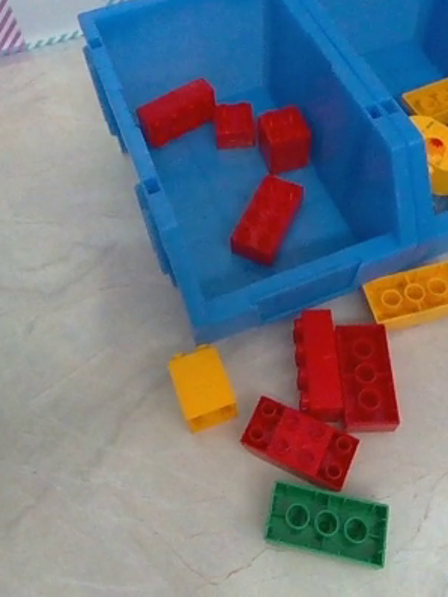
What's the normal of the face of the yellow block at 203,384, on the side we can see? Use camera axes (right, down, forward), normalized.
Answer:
(-0.06, -0.44, -0.90)
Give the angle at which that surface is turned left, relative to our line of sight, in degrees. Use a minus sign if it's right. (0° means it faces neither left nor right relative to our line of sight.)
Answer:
6
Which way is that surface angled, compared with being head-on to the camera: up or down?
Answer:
Up.
